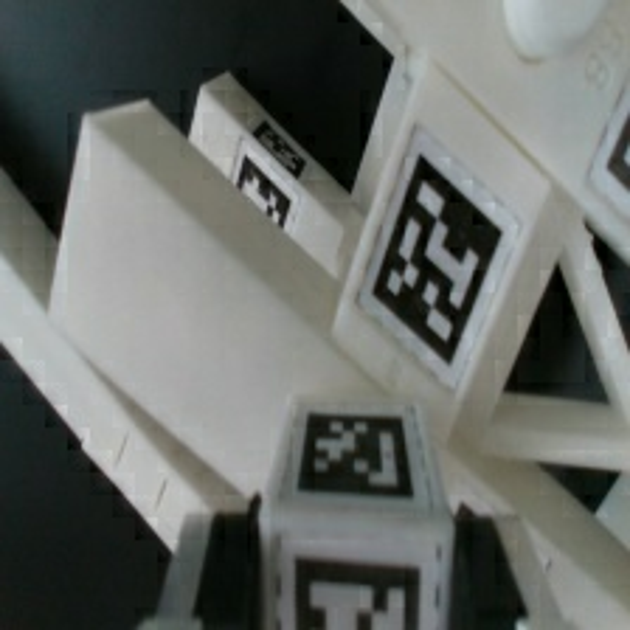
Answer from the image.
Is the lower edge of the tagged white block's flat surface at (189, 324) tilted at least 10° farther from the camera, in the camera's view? yes
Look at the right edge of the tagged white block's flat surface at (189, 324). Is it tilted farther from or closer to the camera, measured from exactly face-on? closer
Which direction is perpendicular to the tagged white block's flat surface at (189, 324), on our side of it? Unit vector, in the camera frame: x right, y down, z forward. (-0.11, 0.32, -0.94)
